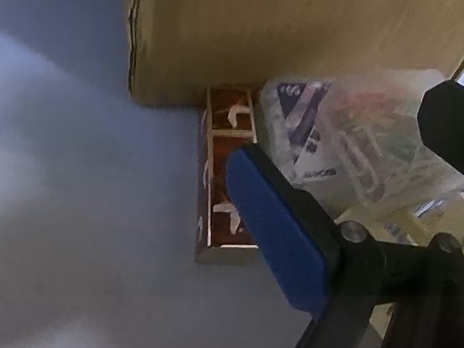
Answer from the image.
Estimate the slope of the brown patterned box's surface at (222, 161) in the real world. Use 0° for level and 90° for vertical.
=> 3 degrees.
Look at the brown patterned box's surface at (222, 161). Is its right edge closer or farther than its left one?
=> Farther.
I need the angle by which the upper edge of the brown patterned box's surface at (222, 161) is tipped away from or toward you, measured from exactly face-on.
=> 28 degrees away.
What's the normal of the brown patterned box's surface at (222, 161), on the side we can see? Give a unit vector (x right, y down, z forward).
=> [0.23, -0.43, -0.87]
